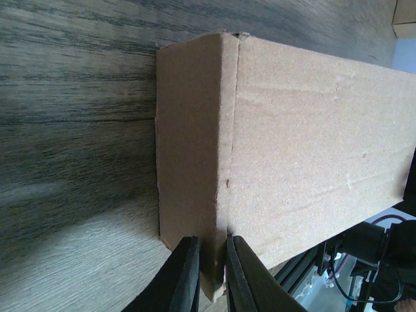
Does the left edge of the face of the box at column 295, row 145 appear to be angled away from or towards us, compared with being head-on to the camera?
Towards
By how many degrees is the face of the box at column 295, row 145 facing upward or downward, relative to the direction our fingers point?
Up by 7°
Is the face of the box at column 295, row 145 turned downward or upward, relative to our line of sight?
Down
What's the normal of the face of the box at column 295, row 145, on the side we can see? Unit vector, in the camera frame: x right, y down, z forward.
[0.61, 0.23, -0.75]
